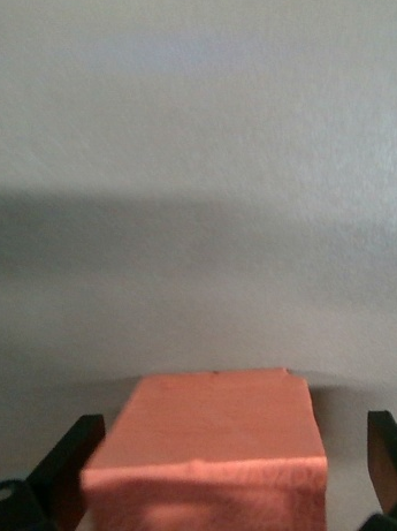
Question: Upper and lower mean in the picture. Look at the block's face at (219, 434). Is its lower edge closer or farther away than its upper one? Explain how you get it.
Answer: Normal (right, down, forward): x=-0.06, y=-0.99, z=-0.14
Result: Closer.

